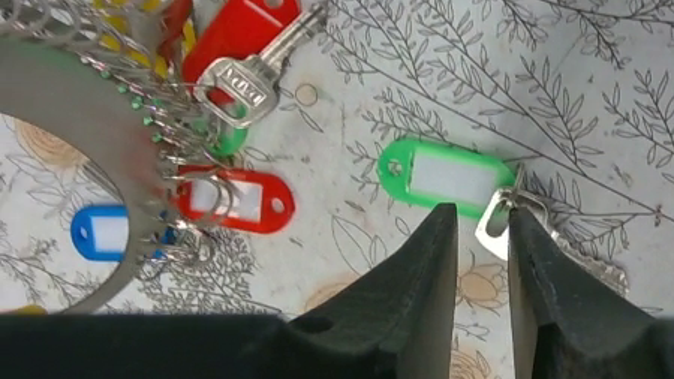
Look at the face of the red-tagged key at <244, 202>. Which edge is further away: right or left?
Left
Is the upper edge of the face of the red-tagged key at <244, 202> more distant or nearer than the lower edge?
Nearer
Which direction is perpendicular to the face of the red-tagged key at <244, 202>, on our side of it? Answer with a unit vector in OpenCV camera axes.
[-0.46, 0.20, -0.87]
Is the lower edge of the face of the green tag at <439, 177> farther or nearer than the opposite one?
Farther
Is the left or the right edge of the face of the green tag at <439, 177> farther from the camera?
Left
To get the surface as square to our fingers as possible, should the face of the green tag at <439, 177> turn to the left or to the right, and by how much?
Turn it right by 16 degrees
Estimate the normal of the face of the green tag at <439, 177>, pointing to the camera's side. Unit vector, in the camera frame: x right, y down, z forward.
[-0.44, 0.24, -0.86]
